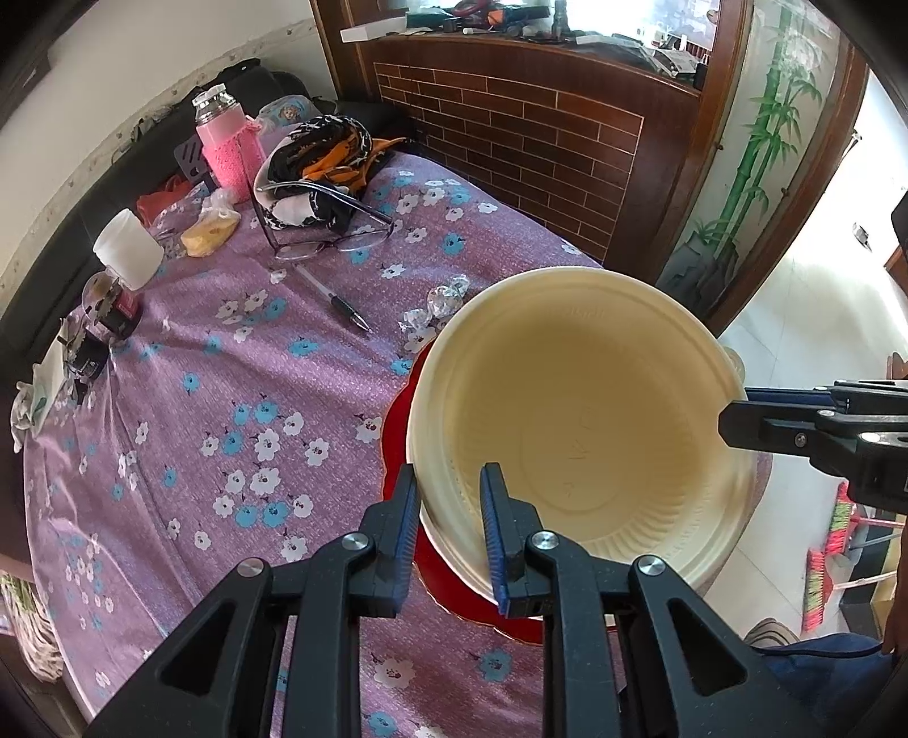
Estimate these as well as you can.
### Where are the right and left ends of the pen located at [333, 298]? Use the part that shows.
[371, 332] and [296, 265]

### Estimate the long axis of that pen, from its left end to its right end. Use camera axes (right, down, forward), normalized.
(0.71, 0.58, -0.40)

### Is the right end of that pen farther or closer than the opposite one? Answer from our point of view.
Closer.

